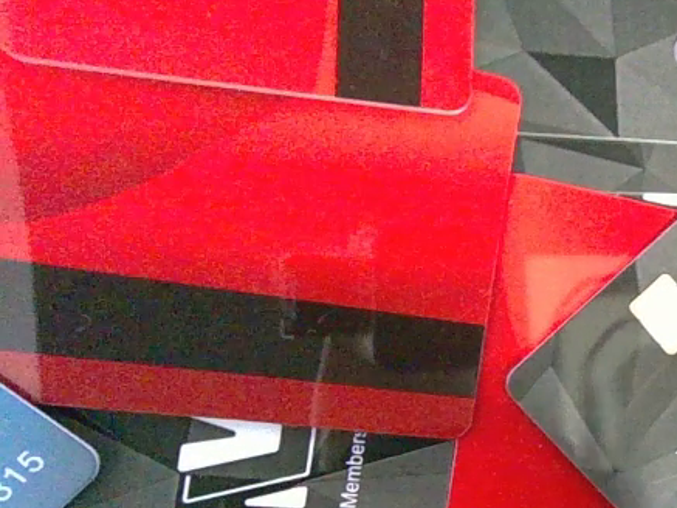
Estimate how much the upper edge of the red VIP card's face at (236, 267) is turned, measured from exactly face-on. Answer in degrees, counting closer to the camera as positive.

-2

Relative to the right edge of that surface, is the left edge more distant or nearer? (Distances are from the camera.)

More distant

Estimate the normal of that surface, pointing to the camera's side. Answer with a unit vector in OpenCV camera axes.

[-0.09, -0.05, -0.99]

